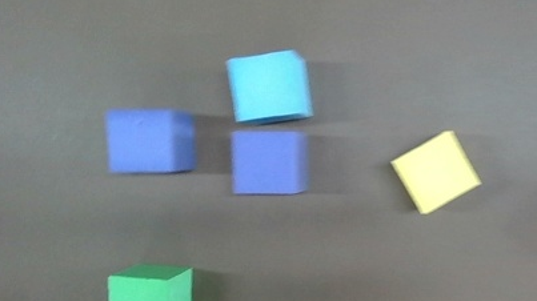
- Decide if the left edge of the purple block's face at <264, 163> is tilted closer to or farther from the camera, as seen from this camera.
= farther
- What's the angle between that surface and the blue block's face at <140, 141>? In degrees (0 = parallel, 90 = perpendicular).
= 2°
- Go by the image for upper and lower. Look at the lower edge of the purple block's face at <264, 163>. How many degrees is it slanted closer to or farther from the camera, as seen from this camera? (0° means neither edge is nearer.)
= 0°
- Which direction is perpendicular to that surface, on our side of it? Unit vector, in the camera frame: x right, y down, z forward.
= (-0.27, -0.02, -0.96)
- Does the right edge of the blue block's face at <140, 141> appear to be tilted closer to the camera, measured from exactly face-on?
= yep
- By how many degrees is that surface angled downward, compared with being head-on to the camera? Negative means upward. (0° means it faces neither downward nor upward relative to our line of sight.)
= 0
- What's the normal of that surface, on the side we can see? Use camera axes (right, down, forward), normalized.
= (-0.25, 0.00, -0.97)
